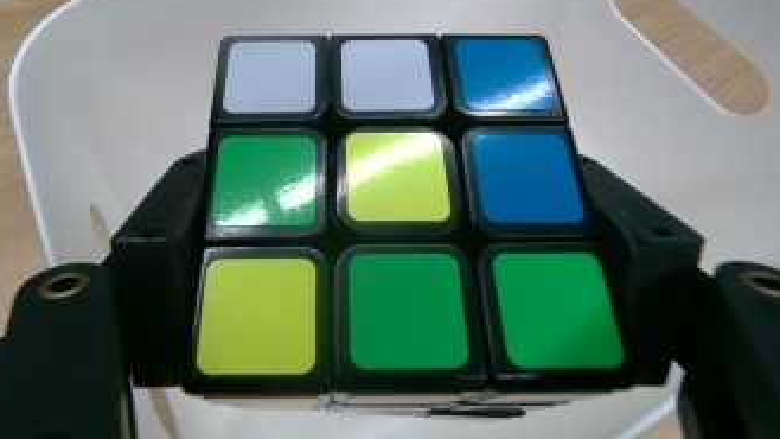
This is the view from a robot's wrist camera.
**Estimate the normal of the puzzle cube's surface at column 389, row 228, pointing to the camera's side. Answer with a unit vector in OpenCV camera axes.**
[0.10, -0.40, -0.91]

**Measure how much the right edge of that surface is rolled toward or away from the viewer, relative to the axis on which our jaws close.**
0 degrees

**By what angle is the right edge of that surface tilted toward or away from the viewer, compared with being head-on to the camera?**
away by 6 degrees

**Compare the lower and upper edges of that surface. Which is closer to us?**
lower

